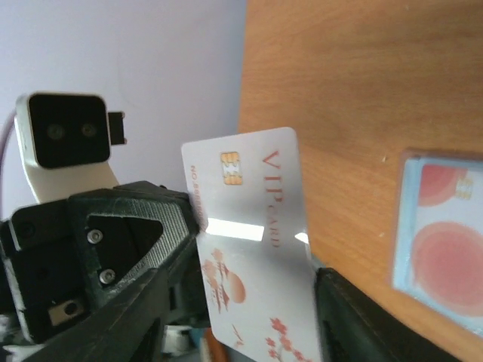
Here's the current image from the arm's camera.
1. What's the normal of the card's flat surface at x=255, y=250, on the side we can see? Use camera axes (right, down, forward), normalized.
[-0.64, 0.20, -0.74]
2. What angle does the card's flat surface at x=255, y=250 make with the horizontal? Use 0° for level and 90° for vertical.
31 deg
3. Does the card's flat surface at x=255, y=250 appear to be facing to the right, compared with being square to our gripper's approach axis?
No
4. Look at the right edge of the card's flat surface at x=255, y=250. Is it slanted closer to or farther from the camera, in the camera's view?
Closer
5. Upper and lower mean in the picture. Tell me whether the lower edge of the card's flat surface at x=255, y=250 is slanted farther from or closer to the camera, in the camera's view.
Farther
